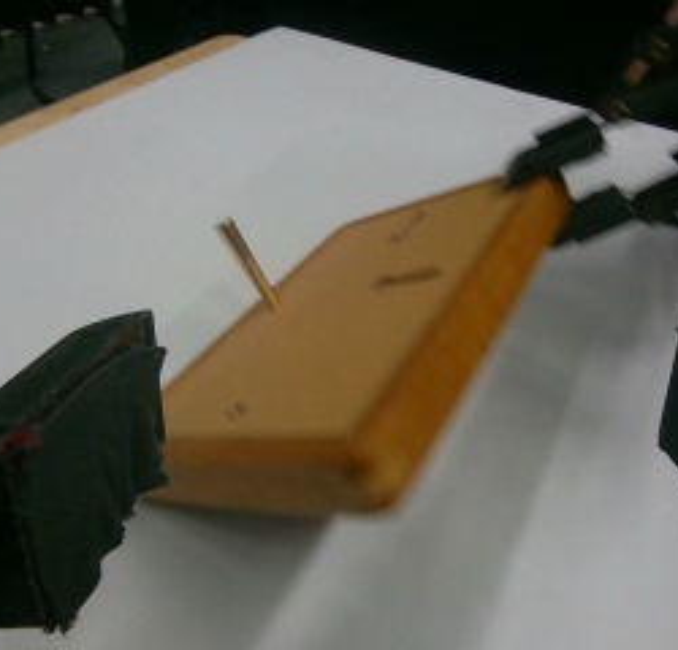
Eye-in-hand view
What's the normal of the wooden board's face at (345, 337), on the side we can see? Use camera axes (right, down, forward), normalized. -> [-0.46, -0.80, -0.38]
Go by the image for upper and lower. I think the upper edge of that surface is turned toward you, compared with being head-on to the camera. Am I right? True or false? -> false
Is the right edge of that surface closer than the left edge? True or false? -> true
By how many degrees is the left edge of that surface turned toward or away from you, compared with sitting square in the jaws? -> away from me by 26 degrees
